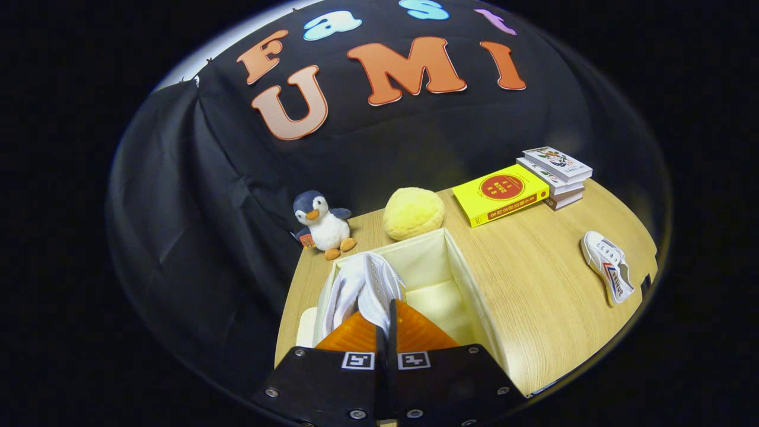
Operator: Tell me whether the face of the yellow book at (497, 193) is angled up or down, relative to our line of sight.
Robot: up
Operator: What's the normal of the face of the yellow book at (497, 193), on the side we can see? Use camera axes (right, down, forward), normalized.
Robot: (-0.48, -0.70, -0.52)
